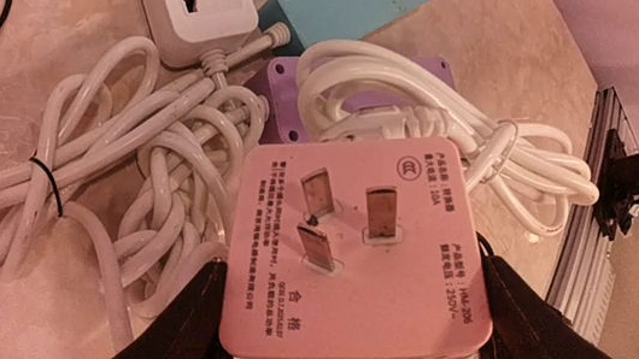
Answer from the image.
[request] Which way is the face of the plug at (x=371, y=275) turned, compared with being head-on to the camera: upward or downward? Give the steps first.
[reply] Normal (right, down, forward): (-0.10, -0.54, -0.84)
Result: upward
